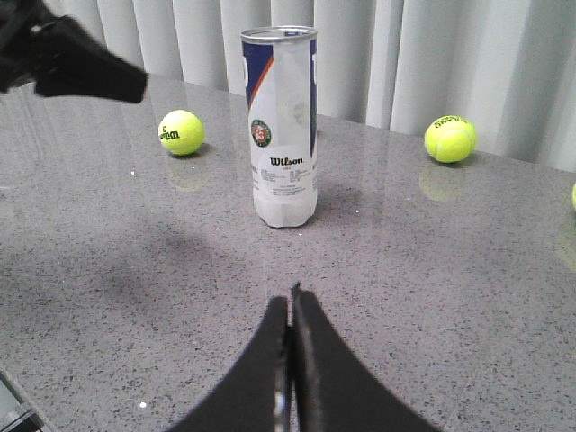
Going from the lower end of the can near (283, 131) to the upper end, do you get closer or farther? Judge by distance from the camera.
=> Closer
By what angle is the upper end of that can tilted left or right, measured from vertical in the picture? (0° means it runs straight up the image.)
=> 2° left
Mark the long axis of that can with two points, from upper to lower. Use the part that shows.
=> (279, 26) and (286, 226)
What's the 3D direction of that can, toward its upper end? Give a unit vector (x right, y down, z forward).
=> x=-0.03, y=-0.83, z=-0.56
